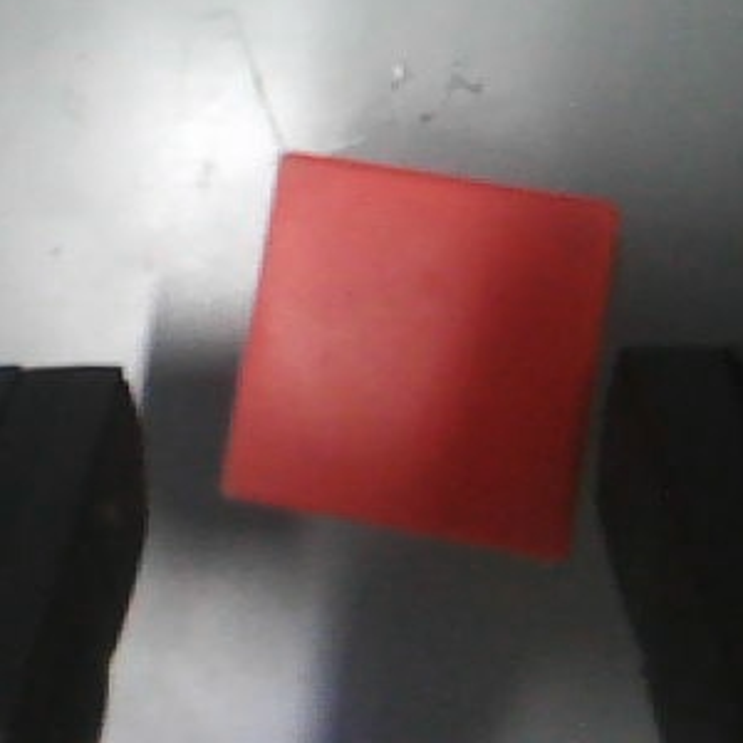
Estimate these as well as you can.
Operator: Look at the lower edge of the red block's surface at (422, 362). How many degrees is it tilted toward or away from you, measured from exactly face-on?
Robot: away by 5 degrees
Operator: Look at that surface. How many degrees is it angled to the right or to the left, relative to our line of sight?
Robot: left by 3 degrees
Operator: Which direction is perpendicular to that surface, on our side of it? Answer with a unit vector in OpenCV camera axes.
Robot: x=-0.09, y=0.09, z=-0.99
